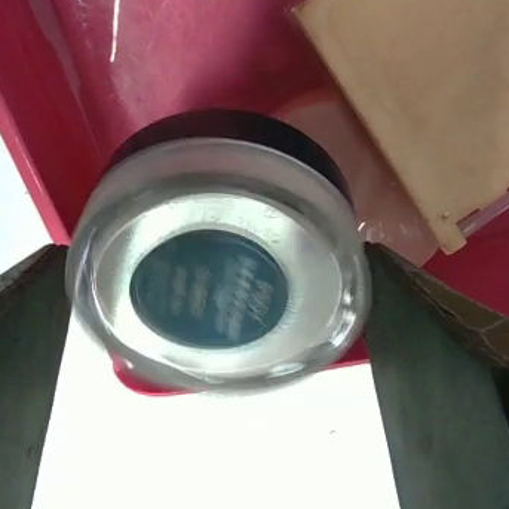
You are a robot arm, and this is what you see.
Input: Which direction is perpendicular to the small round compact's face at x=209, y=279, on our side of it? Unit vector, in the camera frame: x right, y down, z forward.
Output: [0.00, 0.52, -0.85]
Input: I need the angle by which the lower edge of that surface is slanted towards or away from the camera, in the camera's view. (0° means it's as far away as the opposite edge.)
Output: Away by 34 degrees.
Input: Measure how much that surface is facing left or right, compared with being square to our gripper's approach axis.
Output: Left by 3 degrees.
